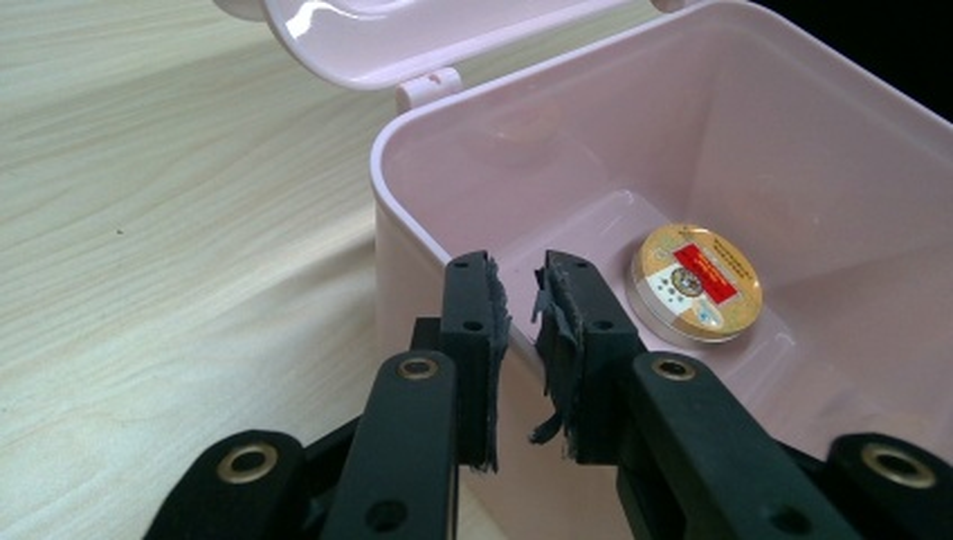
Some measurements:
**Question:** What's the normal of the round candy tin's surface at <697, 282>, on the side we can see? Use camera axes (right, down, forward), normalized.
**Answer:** [0.13, -0.50, -0.86]

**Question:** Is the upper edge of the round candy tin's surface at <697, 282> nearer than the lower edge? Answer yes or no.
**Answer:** No.

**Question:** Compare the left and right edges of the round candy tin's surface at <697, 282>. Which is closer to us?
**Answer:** The left edge.

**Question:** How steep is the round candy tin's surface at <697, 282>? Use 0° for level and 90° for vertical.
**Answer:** 5°.

